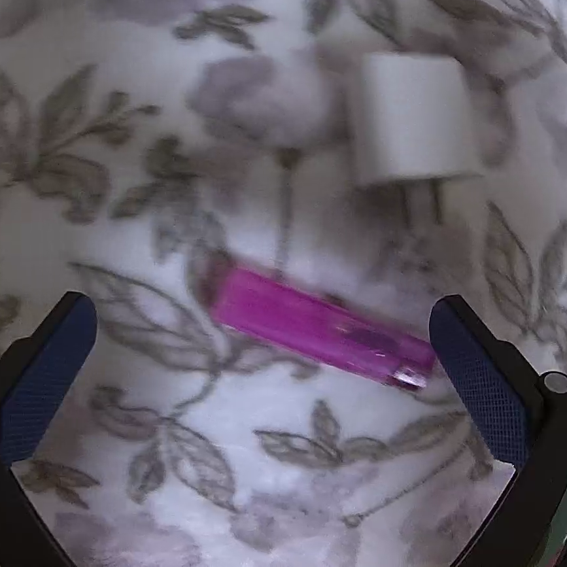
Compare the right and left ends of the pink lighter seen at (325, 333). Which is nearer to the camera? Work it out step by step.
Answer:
Ends: right (431, 372); left (220, 288)
Axis, left to right (right, down, forward): [0.91, 0.41, 0.11]
Result: The left end.
